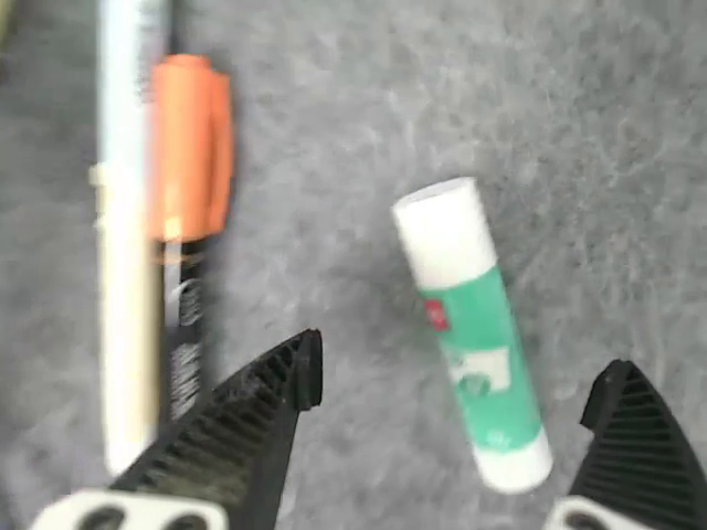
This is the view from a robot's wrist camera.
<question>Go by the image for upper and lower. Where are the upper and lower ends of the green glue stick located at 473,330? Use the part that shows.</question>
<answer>431,185 and 521,492</answer>
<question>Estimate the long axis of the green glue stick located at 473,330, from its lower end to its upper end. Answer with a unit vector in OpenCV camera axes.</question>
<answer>x=-0.31, y=-0.94, z=-0.16</answer>
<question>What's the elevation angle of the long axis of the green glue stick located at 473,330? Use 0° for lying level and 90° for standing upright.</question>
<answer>1°</answer>
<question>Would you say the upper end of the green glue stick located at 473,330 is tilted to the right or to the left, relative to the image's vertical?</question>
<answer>to the left</answer>
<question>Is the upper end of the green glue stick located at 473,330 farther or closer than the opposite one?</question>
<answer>closer</answer>
